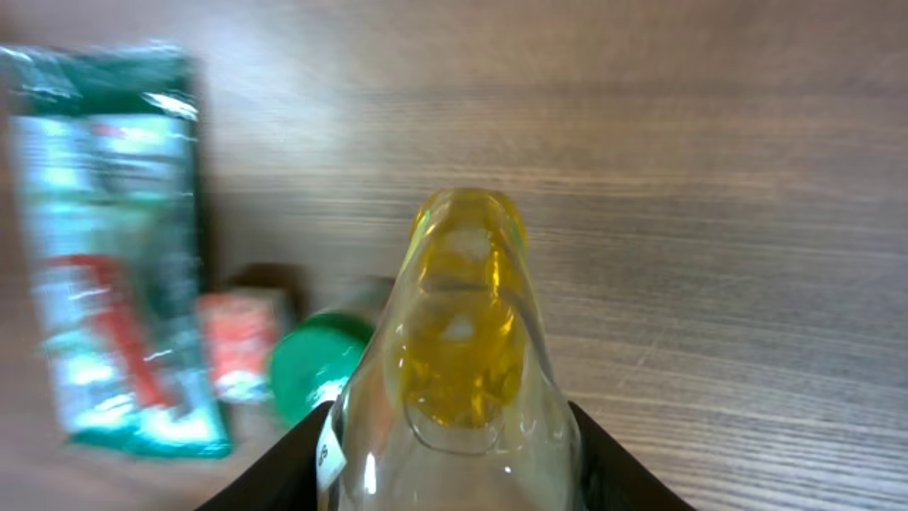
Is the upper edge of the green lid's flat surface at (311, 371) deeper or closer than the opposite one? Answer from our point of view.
closer

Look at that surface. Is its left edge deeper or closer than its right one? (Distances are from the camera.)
deeper

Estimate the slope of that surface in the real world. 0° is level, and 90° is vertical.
1°

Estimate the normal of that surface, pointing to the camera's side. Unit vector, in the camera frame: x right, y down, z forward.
x=-0.24, y=0.22, z=-0.94

